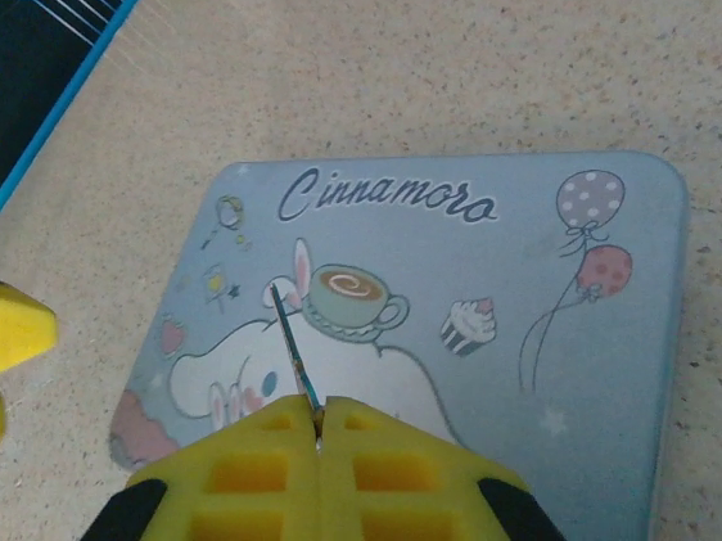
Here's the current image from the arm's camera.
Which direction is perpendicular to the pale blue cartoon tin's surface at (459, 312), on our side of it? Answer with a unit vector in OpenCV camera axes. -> (-0.49, -0.36, -0.79)
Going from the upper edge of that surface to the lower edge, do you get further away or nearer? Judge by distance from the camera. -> nearer
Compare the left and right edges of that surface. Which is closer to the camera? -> right
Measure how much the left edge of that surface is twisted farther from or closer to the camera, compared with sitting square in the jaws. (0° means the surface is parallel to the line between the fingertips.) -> farther by 33°
